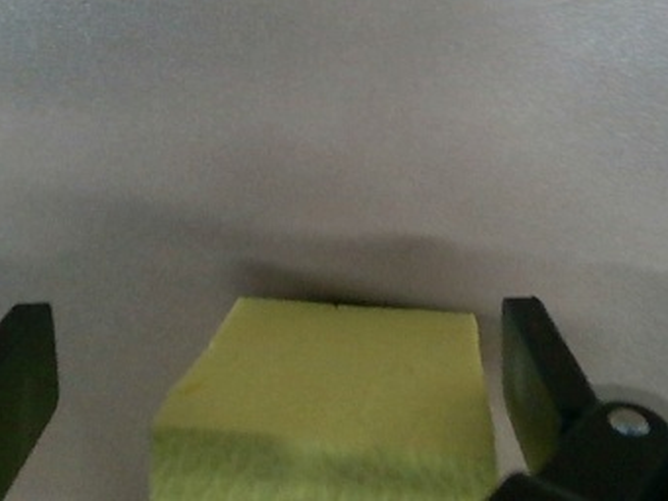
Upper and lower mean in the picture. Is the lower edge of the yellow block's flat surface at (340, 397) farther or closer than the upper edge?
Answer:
Closer.
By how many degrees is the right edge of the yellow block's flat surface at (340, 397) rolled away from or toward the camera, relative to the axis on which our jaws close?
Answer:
Away by 3 deg.
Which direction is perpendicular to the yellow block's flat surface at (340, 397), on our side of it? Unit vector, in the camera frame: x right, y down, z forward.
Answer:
(0.04, -0.95, -0.32)
